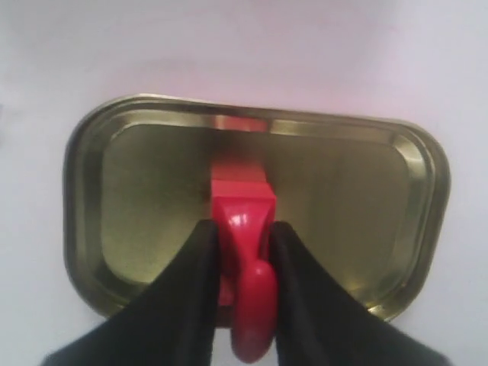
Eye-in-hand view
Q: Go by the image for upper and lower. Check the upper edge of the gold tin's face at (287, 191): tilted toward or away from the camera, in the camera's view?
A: Toward the camera
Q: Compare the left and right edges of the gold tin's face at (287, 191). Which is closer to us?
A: The left edge
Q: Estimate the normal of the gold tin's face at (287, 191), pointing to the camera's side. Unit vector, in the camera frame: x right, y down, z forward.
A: x=0.12, y=0.27, z=-0.96
